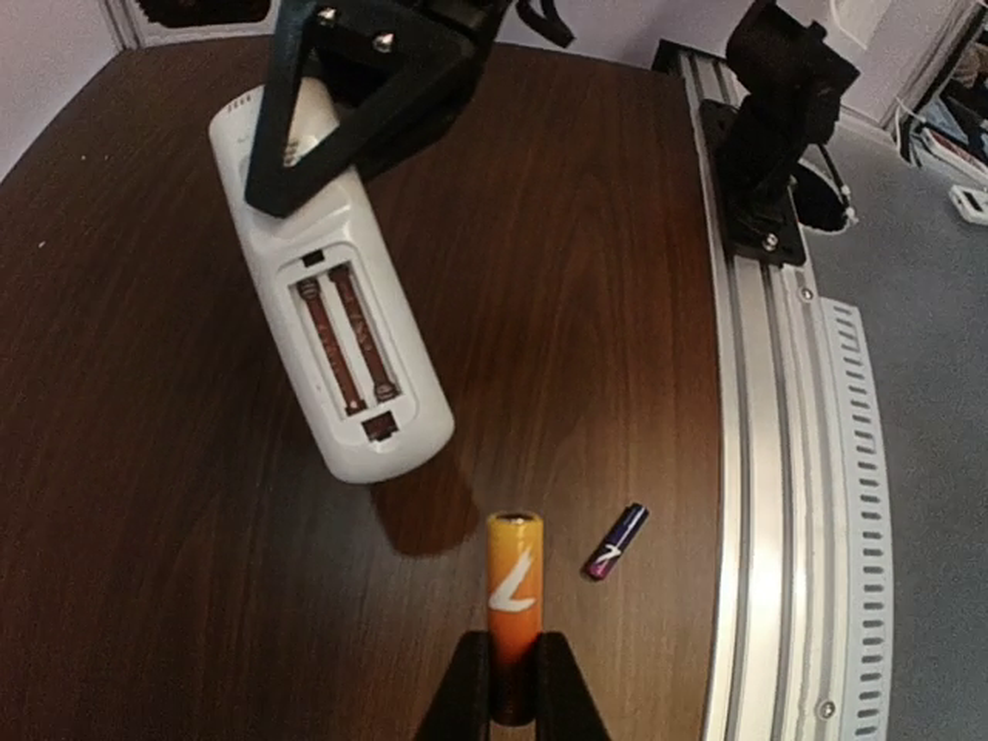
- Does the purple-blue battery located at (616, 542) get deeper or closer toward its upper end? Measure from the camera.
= deeper
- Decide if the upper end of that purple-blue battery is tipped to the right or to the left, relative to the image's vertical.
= right
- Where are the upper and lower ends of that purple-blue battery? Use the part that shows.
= (641, 505) and (590, 578)
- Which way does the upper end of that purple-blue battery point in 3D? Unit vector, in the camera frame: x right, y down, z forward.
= (0.62, -0.67, 0.41)
